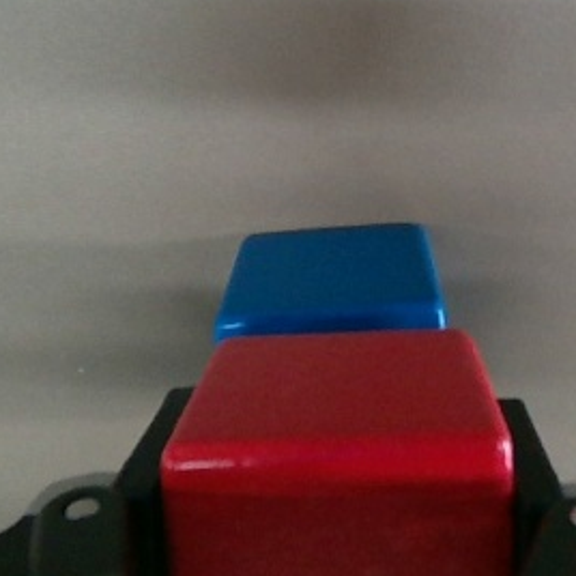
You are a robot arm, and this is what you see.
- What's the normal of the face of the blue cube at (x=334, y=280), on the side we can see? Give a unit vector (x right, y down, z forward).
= [-0.07, -0.90, -0.44]
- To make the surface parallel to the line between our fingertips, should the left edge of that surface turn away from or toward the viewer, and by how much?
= Turn it 1 degree toward the viewer
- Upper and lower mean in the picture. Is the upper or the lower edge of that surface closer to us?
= The lower edge
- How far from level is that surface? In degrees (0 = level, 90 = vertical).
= 89 degrees
